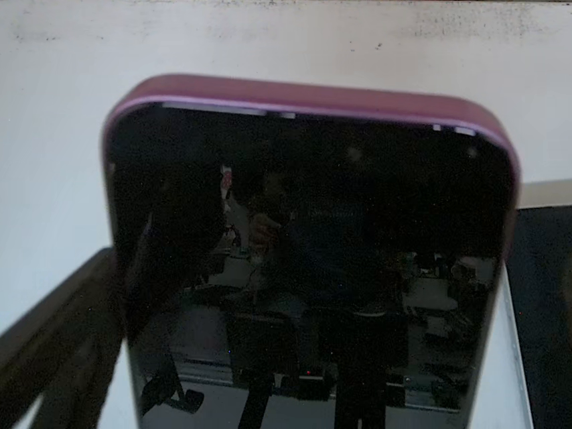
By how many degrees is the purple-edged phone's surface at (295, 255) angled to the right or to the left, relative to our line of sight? 10° to the left
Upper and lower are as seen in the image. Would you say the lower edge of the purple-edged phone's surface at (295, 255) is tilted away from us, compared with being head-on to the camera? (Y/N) Y
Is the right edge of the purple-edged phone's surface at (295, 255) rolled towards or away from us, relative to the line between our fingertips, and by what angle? 3° towards us
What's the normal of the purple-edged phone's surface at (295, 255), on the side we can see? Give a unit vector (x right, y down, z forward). [-0.15, 0.65, -0.74]
